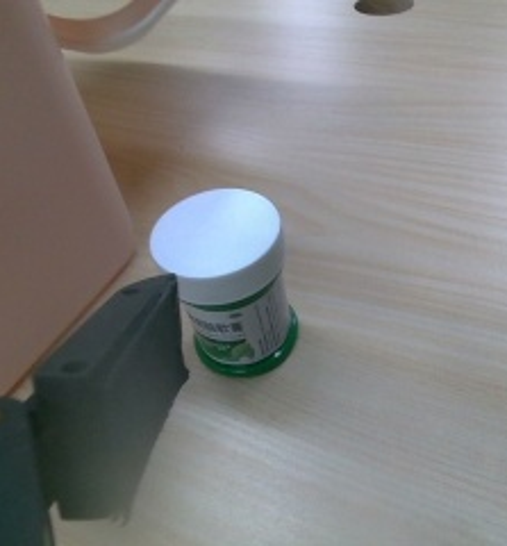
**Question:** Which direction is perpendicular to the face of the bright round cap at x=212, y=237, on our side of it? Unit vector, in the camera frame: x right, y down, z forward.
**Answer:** (-0.18, -0.68, -0.71)

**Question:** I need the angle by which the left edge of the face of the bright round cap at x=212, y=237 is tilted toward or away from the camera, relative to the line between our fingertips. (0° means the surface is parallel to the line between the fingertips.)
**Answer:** away by 6 degrees

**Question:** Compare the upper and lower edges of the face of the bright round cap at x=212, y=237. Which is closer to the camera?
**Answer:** lower

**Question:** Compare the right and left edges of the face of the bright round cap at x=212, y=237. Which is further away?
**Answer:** left

